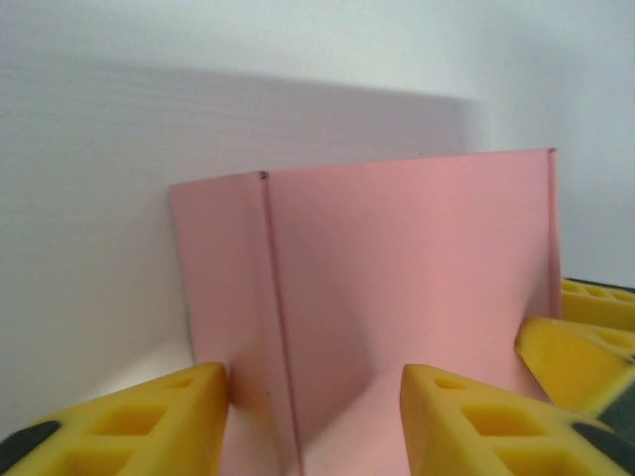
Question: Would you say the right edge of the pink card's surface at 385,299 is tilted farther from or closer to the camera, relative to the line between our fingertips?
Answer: farther

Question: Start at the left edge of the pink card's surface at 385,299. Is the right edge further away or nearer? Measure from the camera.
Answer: further away

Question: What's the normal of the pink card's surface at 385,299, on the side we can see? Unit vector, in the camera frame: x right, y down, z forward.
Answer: [0.66, 0.04, -0.75]

